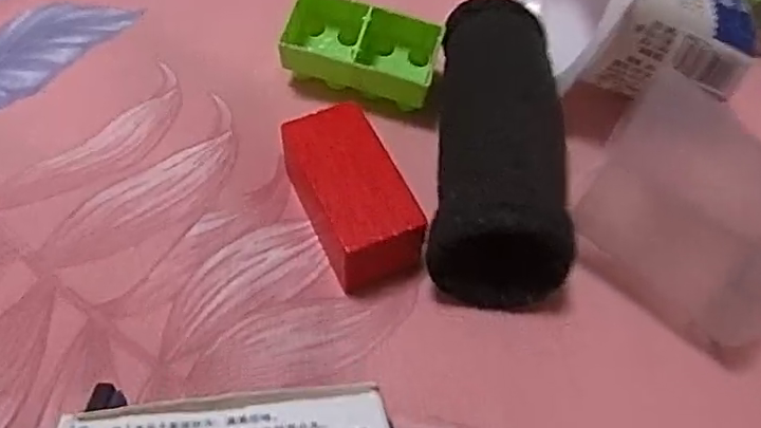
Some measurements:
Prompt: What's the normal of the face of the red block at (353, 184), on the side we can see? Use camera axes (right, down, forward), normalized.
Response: x=-0.03, y=-0.52, z=-0.86

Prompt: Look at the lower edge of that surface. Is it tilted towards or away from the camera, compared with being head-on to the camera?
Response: Towards.

